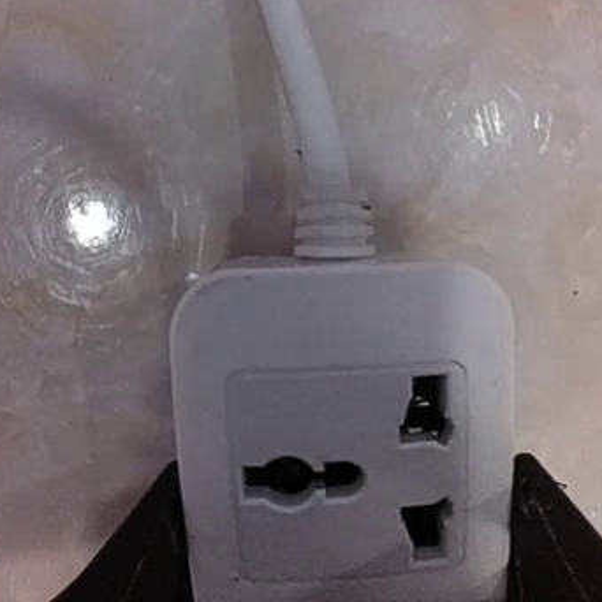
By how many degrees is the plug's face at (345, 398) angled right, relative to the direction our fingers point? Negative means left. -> 6
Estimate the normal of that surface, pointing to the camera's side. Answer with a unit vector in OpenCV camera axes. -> x=0.01, y=0.03, z=-1.00
